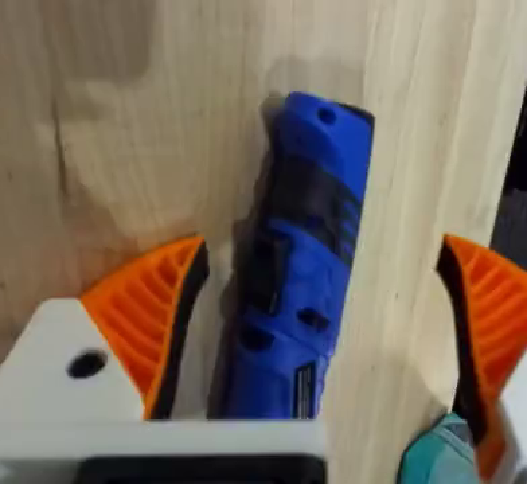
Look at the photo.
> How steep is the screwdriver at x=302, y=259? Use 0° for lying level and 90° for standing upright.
11 degrees
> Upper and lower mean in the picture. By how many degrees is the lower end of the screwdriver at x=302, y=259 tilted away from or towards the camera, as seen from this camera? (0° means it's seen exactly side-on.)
5 degrees away from the camera
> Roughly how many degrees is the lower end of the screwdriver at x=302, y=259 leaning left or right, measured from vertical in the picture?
11 degrees left
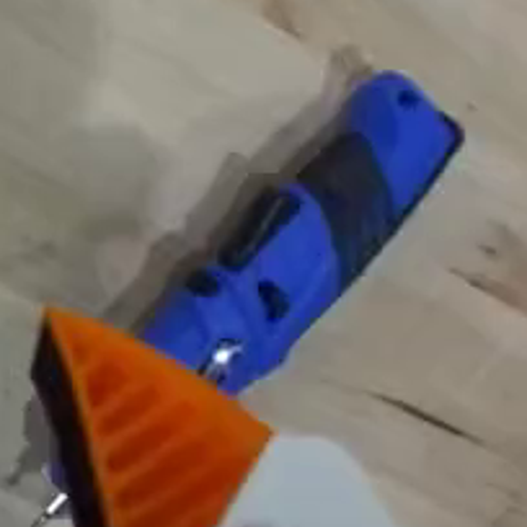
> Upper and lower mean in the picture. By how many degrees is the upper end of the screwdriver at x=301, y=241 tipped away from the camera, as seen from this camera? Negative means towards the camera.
4
